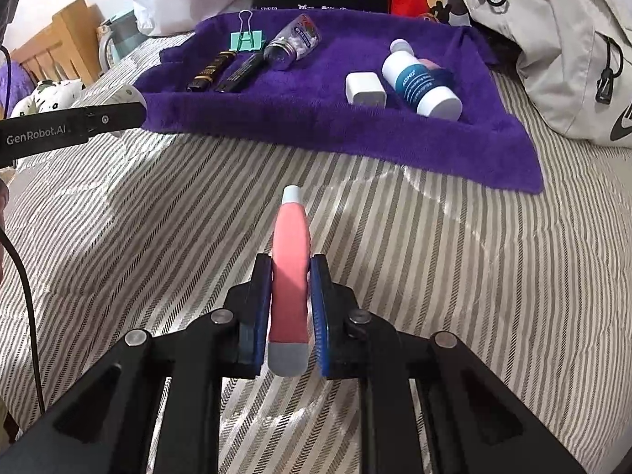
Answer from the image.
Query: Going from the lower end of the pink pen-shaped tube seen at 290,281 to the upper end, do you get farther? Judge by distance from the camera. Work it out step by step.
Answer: Ends: upper 293,185; lower 287,376
Axis, lower to upper (right, down, forward): [-0.01, -0.90, 0.43]
Result: Yes
